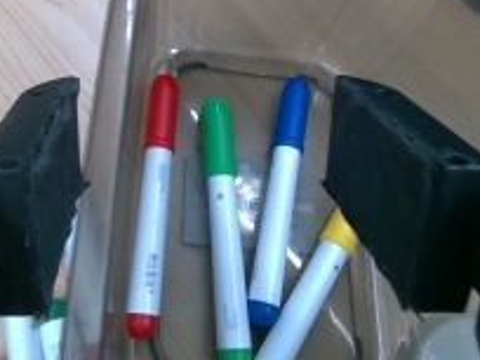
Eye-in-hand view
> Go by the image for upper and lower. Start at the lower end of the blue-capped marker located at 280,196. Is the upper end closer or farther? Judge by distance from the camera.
farther
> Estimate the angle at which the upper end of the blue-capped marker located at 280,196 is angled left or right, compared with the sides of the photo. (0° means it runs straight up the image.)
right by 9°
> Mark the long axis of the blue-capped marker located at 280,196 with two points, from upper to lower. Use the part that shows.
298,75 and 260,326
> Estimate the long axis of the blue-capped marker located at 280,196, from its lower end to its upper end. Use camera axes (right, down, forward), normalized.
(0.19, -0.90, 0.40)
